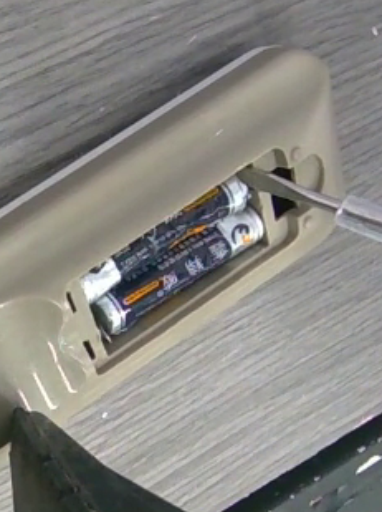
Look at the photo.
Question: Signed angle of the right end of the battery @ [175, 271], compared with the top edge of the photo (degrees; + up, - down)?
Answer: 33

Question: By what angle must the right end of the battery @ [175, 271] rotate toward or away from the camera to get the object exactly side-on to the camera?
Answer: Turn it 28° toward the camera.

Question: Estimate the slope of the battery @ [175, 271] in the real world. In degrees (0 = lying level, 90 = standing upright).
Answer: 1°.

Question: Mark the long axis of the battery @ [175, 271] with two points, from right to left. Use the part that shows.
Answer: [259, 216] and [97, 322]

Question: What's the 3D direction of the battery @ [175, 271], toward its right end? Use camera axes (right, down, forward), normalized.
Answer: [0.72, -0.49, 0.48]

